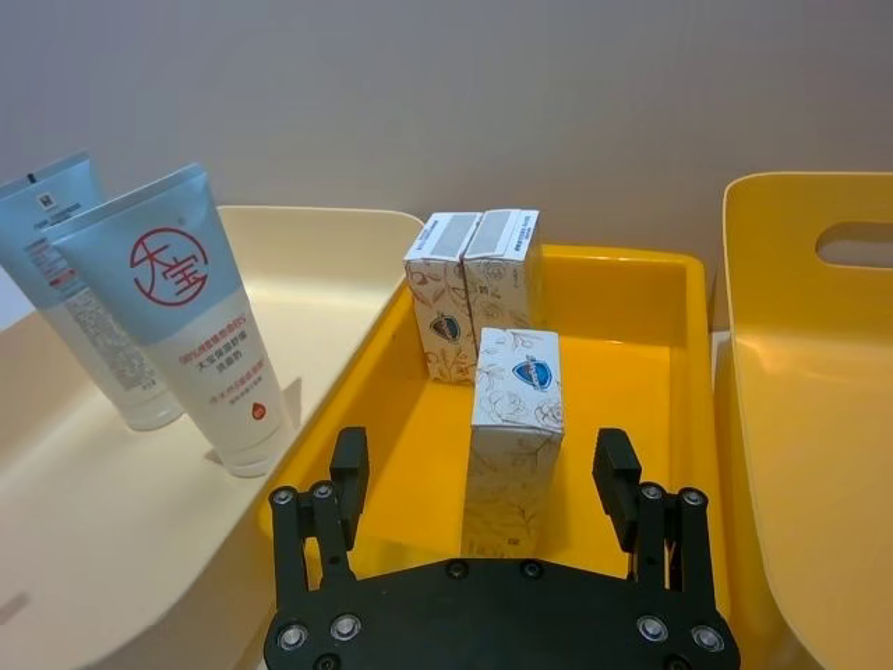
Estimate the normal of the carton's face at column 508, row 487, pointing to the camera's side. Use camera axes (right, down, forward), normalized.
x=-0.10, y=0.62, z=-0.77
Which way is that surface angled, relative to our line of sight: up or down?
Down
